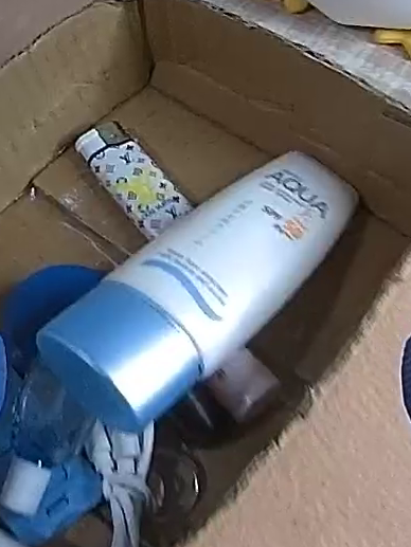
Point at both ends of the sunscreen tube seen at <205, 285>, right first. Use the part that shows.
<333, 167> and <74, 399>
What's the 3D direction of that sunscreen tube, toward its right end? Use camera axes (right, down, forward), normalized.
x=0.60, y=-0.53, z=0.60
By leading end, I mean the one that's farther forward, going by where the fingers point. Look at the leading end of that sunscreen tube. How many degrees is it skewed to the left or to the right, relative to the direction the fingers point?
39° right
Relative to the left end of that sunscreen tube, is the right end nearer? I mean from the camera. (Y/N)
N
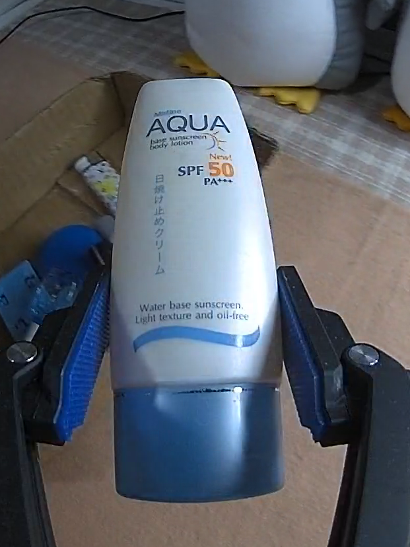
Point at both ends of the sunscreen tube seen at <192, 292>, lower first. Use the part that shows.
<200, 501> and <183, 79>
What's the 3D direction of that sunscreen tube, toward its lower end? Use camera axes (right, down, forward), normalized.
x=0.05, y=0.95, z=-0.32
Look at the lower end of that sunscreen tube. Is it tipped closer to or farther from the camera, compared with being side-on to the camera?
closer
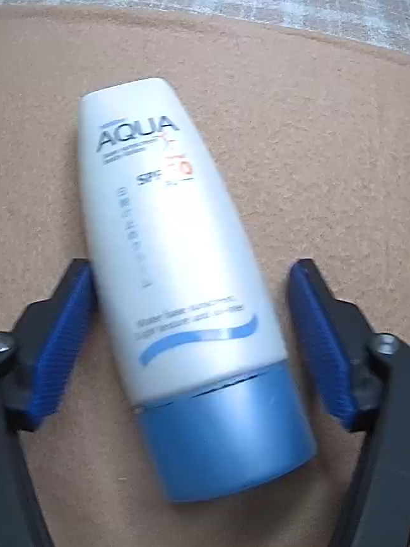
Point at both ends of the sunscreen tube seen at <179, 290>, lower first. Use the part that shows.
<237, 491> and <128, 82>
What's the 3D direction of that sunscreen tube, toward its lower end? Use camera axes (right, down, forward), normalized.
x=0.27, y=0.92, z=-0.29
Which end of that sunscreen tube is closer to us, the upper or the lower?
lower
